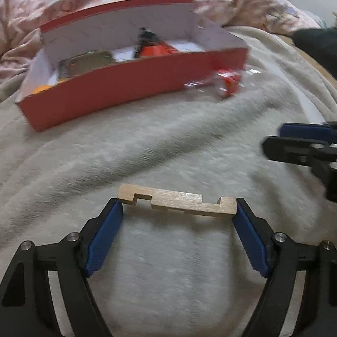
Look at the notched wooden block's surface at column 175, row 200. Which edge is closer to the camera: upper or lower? lower
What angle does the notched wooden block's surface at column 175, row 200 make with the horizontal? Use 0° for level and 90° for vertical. 2 degrees
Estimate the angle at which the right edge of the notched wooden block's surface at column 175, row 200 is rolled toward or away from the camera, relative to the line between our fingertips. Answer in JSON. {"direction": "none", "degrees": 0}
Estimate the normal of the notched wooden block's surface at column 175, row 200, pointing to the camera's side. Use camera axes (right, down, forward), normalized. (-0.02, -0.46, -0.89)
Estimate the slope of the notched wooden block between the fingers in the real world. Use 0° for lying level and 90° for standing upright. 2 degrees
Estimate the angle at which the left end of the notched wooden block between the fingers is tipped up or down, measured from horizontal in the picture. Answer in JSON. {"direction": "up", "degrees": 12}
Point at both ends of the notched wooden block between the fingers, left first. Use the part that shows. column 118, row 188 and column 236, row 212
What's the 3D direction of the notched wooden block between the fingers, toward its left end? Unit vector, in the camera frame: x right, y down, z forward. (-0.97, -0.20, 0.13)
